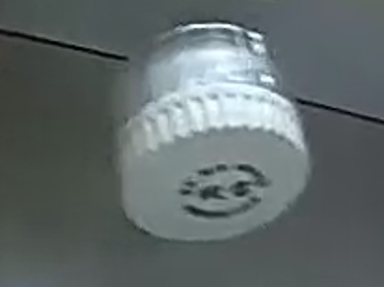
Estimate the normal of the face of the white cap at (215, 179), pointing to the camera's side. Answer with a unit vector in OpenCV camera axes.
x=0.15, y=0.76, z=-0.63
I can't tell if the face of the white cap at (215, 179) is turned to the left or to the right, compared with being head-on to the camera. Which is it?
right
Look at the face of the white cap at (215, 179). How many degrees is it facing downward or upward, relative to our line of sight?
down by 52°
